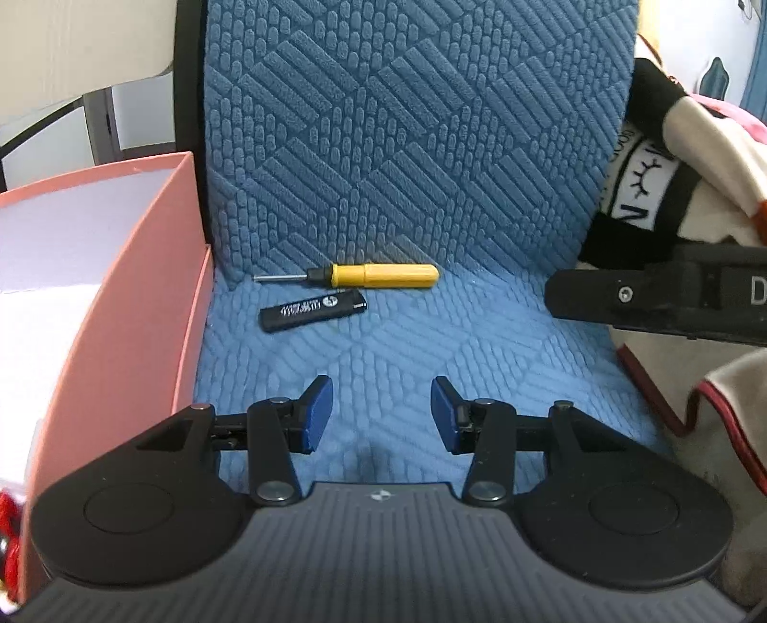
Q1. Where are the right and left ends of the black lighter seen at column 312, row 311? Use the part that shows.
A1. column 366, row 299 and column 258, row 323

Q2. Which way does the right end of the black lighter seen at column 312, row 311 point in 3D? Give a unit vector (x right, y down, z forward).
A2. (0.91, -0.21, 0.37)

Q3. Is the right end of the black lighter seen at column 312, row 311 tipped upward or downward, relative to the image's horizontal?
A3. Upward

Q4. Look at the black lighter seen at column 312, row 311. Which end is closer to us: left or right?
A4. The left end

